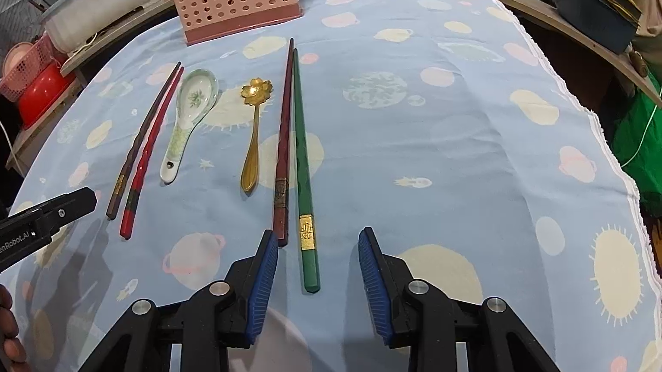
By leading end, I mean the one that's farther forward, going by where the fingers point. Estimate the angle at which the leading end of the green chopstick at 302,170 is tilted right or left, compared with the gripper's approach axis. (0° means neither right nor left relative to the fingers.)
6 deg left
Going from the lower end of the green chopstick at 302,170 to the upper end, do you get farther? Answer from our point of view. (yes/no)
yes
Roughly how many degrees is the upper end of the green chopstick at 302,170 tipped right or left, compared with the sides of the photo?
4 deg left
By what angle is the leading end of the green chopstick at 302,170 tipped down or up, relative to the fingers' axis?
35 deg up
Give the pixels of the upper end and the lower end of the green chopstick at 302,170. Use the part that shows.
295,48 and 312,292
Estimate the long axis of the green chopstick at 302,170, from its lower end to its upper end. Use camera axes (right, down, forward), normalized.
[-0.12, -0.80, 0.59]
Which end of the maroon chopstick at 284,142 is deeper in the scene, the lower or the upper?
upper
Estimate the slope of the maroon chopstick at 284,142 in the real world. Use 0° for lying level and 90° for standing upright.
1 deg
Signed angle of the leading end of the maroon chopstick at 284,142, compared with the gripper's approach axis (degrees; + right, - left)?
-3
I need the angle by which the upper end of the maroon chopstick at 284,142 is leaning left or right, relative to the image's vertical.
3 deg right
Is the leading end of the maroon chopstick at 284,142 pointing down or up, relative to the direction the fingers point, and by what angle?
36 deg up
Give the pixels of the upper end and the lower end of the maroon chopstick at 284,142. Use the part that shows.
292,38 and 279,246
